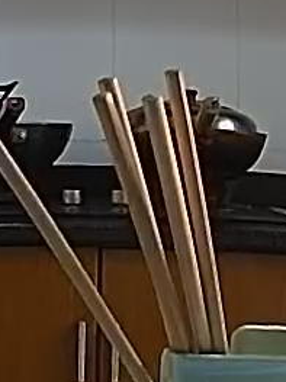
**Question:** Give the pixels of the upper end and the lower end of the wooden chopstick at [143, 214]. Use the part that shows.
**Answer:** [101, 80] and [181, 351]

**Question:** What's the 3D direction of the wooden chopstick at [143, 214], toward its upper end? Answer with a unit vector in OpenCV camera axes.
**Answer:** x=-0.25, y=-0.89, z=-0.37

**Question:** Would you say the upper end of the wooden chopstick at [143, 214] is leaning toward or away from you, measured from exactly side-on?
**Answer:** toward

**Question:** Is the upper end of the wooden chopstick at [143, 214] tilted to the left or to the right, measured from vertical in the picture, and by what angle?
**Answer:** left by 16°

